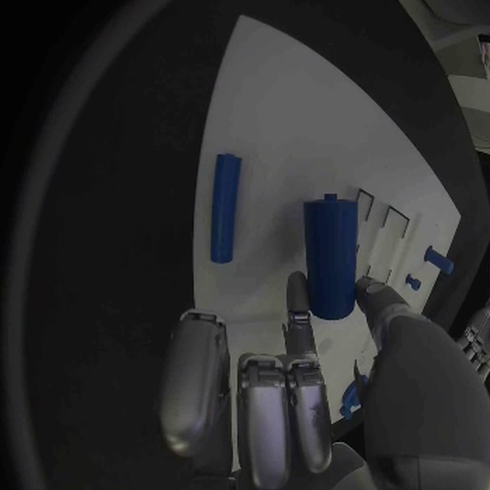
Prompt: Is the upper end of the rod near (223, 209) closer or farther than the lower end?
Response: closer

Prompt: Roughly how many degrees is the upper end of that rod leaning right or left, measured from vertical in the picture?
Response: 3 deg right

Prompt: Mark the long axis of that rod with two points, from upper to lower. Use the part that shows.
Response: (228, 153) and (222, 263)

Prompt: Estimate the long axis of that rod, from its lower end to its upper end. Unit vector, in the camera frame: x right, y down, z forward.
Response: (0.05, -0.96, -0.27)

